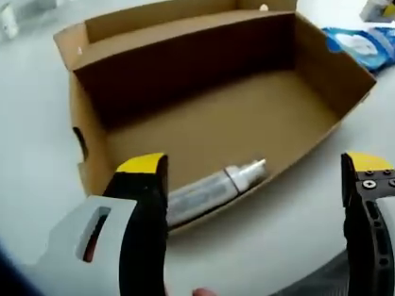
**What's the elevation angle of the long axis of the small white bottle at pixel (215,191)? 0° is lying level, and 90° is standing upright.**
2°

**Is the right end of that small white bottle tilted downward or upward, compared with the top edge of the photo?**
Upward

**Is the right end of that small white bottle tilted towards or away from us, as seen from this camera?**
Away from us

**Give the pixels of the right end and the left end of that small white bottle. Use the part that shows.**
(267,163) and (161,213)

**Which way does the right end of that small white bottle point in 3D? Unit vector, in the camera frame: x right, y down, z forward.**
[0.91, -0.39, 0.16]

